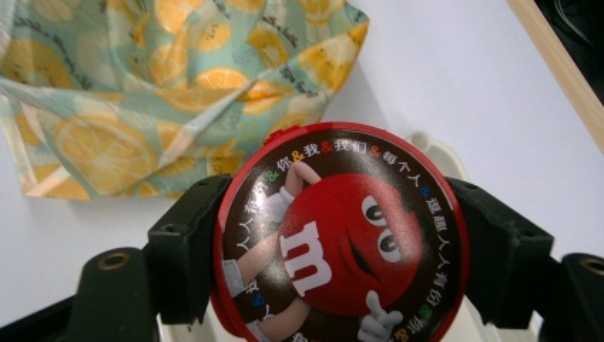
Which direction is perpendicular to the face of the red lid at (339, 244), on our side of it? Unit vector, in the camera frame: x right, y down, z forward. x=0.02, y=-0.11, z=-0.99
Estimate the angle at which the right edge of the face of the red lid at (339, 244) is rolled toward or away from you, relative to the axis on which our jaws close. 1 degree away
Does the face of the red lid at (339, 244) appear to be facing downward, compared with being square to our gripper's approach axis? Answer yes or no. no
